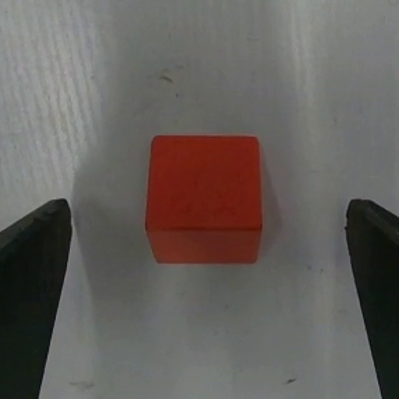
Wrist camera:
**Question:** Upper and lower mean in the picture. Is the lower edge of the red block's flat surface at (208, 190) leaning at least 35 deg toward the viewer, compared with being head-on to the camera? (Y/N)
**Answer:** N

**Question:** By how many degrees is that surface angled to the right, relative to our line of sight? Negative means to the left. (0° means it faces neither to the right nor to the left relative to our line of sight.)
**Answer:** -1

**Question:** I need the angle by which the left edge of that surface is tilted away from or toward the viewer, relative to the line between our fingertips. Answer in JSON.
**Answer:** {"direction": "none", "degrees": 0}

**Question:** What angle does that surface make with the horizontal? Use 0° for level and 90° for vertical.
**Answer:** 42 deg

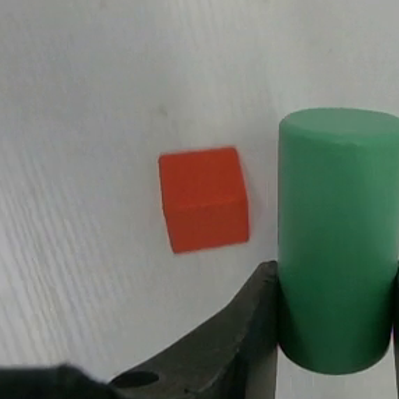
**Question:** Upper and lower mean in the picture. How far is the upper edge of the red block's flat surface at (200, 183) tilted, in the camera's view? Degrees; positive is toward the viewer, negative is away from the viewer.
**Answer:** -33

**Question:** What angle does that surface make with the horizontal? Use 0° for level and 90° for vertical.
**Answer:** 38 deg

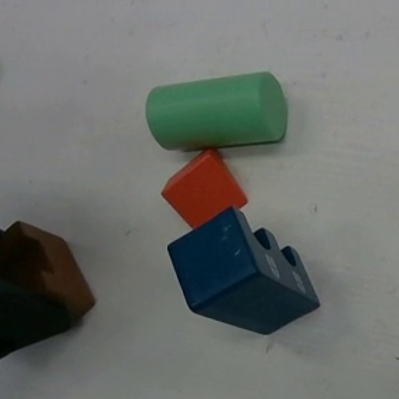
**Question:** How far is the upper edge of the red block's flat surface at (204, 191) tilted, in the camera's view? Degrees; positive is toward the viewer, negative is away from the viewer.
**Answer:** 18

